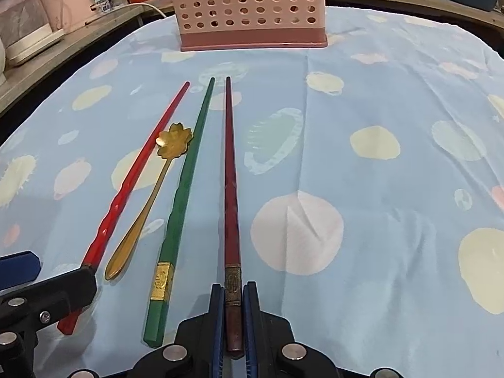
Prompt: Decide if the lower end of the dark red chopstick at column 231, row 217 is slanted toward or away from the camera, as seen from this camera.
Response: Toward the camera

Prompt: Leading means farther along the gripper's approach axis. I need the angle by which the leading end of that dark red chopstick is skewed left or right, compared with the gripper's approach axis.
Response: Left by 2 deg

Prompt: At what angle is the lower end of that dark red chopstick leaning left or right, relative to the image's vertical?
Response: Right by 1 deg

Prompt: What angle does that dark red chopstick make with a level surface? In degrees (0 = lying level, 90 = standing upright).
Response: 3 deg

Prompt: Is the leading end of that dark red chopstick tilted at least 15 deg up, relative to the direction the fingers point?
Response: Yes

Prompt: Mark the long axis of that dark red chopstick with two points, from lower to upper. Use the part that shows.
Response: column 234, row 358 and column 228, row 76

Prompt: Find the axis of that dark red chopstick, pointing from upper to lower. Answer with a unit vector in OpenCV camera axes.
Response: (0.06, 0.68, -0.73)

